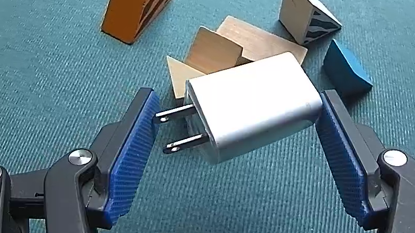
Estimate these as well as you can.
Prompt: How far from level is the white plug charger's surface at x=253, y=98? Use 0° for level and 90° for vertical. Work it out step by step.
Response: Normal (right, down, forward): [0.02, -0.43, -0.90]
Up: [-0.01, -0.43, -0.90]
Result: 2 degrees.

